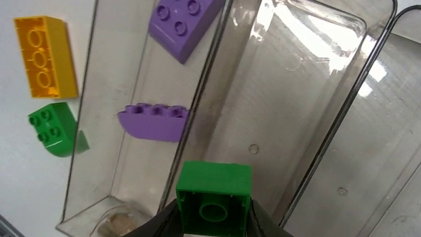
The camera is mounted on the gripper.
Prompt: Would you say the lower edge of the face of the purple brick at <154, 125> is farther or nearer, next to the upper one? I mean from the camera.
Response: Farther.

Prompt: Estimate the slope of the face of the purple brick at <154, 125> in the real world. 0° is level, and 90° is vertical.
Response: 1°.

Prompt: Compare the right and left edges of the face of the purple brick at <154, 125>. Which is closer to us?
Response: The right edge.

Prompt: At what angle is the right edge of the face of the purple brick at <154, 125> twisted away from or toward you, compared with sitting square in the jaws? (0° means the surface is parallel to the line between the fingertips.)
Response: Toward me by 14°.

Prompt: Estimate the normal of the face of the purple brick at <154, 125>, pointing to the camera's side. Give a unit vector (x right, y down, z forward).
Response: [-0.31, 0.12, -0.94]

